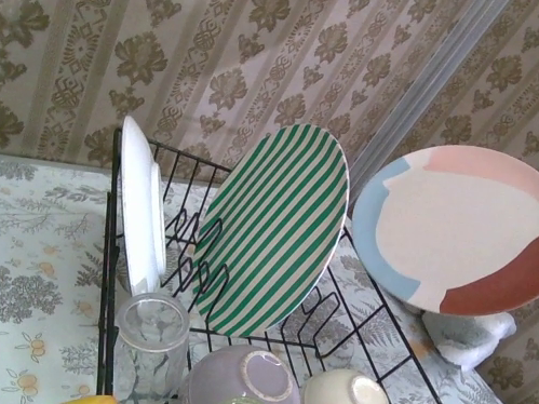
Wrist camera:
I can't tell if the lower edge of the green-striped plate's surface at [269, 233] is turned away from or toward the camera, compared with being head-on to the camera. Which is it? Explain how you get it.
Normal (right, down, forward): [-0.72, -0.42, -0.55]
Result: Toward
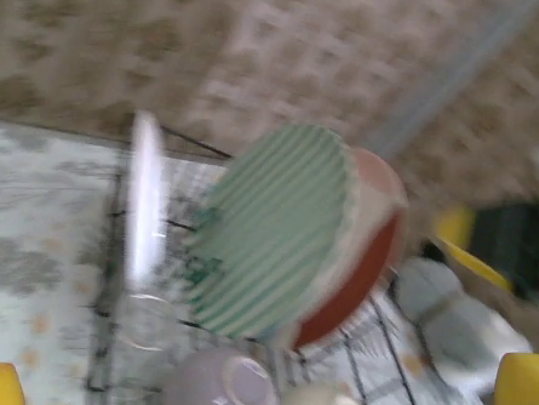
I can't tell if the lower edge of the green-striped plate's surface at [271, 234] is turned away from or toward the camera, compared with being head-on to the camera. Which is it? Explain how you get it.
Normal (right, down, forward): [-0.67, -0.44, -0.60]
Result: Toward
